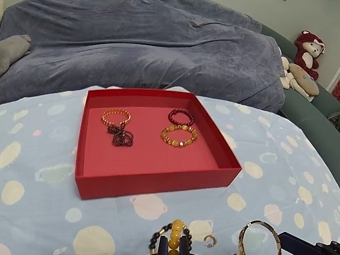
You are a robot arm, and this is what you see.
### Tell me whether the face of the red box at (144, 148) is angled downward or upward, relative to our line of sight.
Up.

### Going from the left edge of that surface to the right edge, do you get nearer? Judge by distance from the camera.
Nope.

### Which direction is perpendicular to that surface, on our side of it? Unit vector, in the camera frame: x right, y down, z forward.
x=0.23, y=-0.78, z=-0.58

